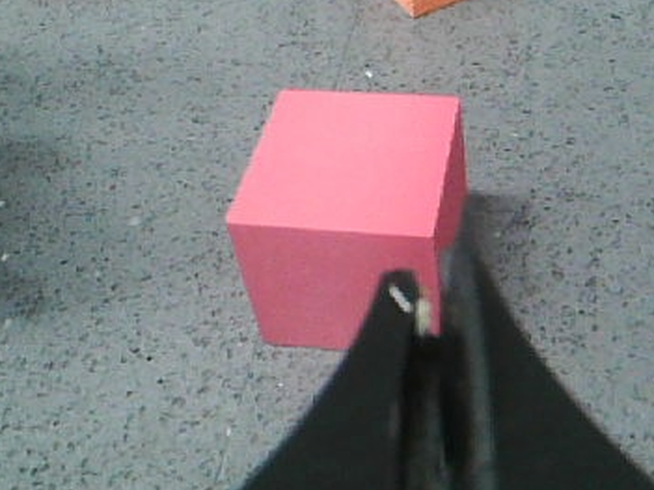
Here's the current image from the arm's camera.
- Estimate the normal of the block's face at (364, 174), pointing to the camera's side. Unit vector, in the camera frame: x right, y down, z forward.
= (-0.14, -0.65, -0.75)
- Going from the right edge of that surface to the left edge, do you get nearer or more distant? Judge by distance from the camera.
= more distant
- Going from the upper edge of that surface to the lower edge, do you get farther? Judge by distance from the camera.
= no
